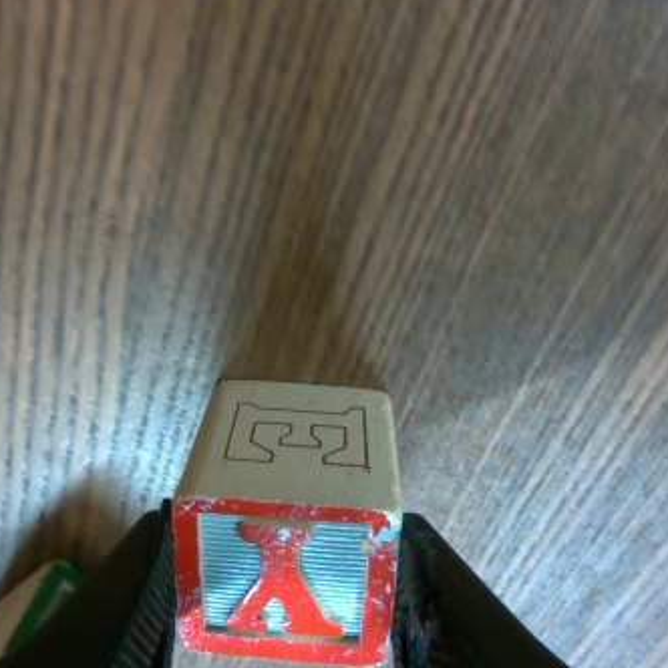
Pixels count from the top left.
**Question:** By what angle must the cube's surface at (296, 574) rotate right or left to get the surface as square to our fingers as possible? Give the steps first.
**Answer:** Normal (right, down, forward): x=0.00, y=0.33, z=-0.94
Fingers: x=-0.06, y=-0.46, z=0.89
Result: Turn it 4° right

